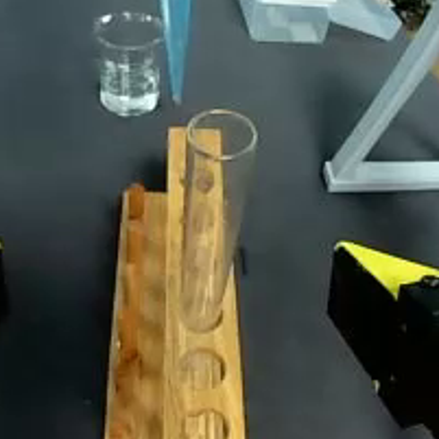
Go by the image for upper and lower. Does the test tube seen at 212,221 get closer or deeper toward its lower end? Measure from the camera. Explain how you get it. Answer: Ends: lower 199,331; upper 223,110
Axis, upper to lower (right, down, forward): [-0.07, 0.62, 0.78]
Result: Deeper.
